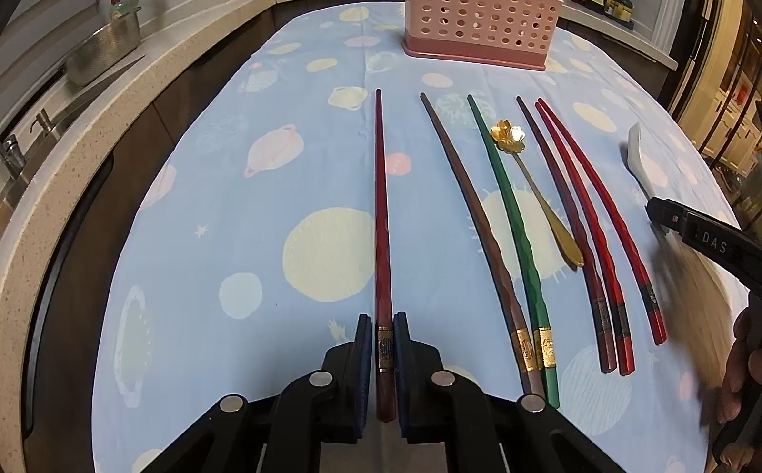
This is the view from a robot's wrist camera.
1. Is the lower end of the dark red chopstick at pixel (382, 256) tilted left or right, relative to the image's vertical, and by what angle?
right by 1 deg
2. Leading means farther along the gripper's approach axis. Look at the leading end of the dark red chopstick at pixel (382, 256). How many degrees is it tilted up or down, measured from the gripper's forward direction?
up by 42 deg
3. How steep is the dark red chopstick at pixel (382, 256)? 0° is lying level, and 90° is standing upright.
1 deg
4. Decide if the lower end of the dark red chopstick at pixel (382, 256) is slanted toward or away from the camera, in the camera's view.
toward
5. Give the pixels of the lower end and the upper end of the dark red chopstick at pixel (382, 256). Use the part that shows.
(386, 422) and (378, 89)
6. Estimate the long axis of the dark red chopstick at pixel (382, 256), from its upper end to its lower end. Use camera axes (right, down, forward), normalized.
x=0.02, y=0.82, z=-0.57
